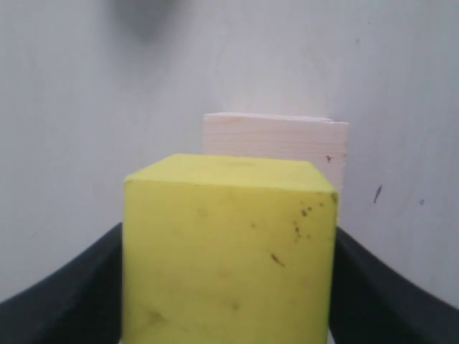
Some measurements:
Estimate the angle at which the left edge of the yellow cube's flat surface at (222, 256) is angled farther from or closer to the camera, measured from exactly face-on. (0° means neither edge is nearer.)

Farther by 7°

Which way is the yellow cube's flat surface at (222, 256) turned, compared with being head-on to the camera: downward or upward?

Down

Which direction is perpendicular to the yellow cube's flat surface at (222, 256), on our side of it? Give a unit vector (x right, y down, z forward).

(-0.09, 0.17, -0.98)

